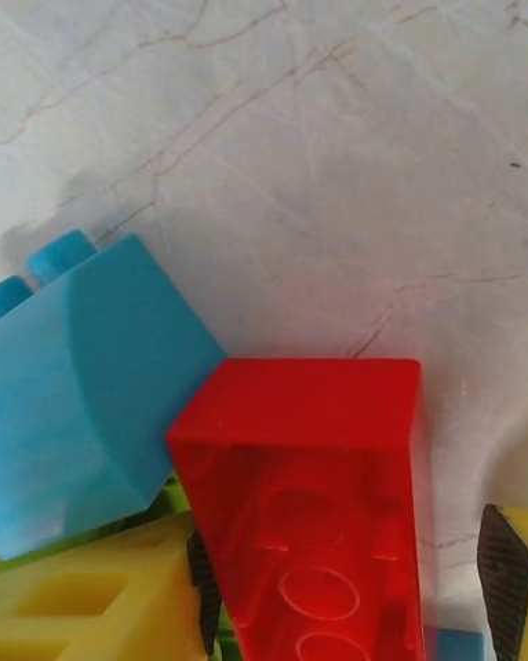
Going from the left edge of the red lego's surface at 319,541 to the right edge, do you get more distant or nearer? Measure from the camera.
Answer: Nearer.
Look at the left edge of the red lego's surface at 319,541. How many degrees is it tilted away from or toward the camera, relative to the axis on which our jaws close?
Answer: Away by 6°.
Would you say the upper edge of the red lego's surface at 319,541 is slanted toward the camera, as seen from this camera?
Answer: Yes.
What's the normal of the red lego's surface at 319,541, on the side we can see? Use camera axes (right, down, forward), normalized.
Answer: x=-0.24, y=0.41, z=-0.88
